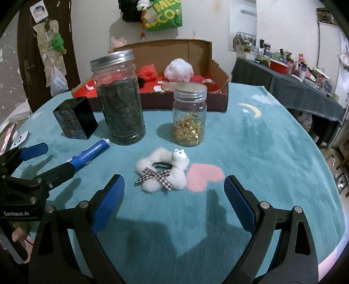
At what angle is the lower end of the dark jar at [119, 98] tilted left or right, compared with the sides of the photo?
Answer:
12° right
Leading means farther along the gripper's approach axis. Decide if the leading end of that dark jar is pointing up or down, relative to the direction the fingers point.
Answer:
down
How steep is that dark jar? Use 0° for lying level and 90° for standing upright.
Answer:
88°
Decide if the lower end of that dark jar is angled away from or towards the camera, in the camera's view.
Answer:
away from the camera
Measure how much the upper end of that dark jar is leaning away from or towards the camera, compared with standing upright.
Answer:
1° away from the camera
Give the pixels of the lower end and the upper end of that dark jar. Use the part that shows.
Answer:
[130, 144] and [111, 52]
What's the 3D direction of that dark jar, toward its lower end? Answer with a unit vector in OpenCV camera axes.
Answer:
[0.01, 0.76, 0.65]
